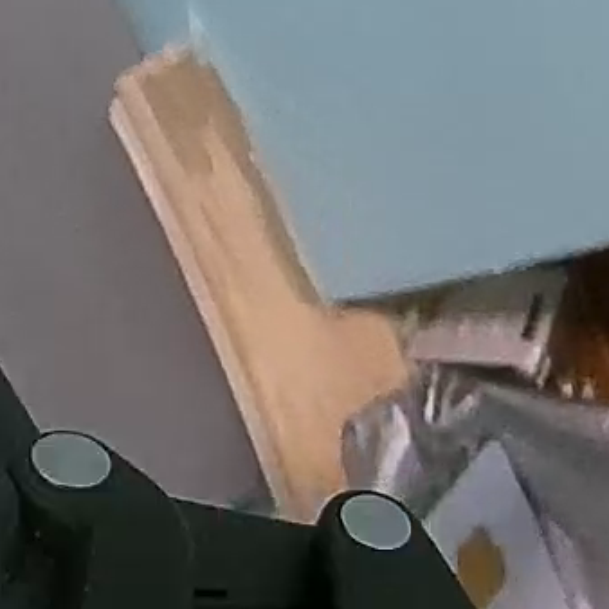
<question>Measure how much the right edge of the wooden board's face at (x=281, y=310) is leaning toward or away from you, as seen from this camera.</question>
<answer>26 degrees away from me</answer>
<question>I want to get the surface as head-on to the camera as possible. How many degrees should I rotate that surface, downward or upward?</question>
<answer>turn it 2 degrees upward</answer>
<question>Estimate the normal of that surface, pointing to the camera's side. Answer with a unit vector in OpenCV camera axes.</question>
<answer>[0.46, 0.02, -0.89]</answer>
